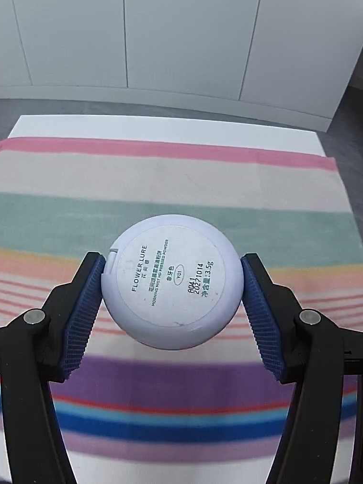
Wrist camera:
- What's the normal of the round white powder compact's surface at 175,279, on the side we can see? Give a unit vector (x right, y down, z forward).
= (0.04, -0.41, -0.91)
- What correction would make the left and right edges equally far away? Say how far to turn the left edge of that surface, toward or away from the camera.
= Turn it 1° away from the camera
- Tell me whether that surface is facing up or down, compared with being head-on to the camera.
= Up
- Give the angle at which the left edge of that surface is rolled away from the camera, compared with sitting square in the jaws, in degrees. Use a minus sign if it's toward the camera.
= 1
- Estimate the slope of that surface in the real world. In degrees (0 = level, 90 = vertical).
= 4°
